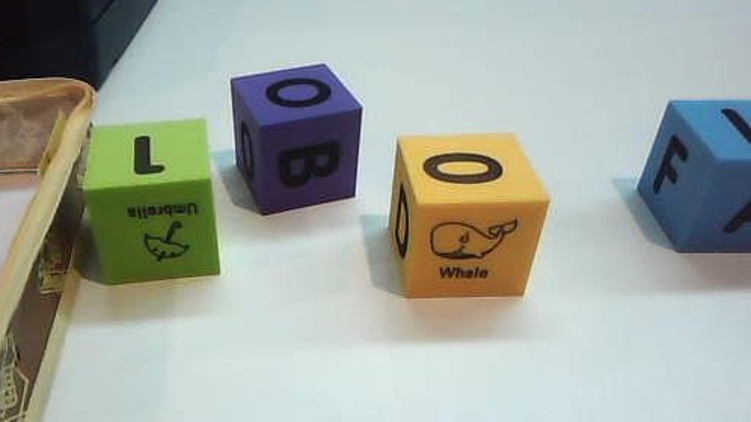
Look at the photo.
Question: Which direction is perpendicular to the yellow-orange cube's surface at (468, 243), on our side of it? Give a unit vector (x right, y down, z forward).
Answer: (0.06, 0.60, -0.80)

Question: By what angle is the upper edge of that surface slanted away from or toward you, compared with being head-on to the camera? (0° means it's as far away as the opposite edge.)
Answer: toward me by 40 degrees

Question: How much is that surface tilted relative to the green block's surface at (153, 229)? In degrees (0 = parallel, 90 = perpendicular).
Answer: 11 degrees

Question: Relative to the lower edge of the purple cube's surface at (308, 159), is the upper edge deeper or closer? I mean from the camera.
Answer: closer

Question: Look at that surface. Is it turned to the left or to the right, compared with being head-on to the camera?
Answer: to the right

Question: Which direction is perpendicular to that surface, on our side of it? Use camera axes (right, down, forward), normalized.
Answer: (0.39, 0.57, -0.72)

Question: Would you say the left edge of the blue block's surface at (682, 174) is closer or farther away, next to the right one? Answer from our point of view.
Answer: farther away

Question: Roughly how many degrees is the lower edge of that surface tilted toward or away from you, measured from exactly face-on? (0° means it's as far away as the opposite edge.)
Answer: toward me by 2 degrees

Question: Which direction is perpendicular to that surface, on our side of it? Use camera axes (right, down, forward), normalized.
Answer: (-0.99, 0.00, -0.11)

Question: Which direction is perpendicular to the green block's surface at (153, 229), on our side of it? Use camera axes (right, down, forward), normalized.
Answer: (0.25, 0.60, -0.76)

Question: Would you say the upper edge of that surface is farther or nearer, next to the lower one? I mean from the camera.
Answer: nearer

